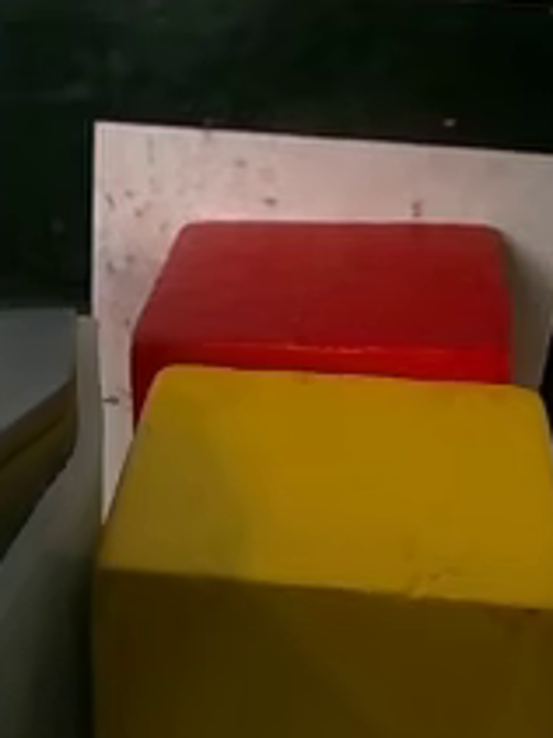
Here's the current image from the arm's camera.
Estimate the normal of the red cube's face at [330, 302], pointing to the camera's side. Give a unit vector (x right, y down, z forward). (0.03, -0.90, -0.43)
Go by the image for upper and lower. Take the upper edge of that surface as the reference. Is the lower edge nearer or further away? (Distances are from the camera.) Nearer
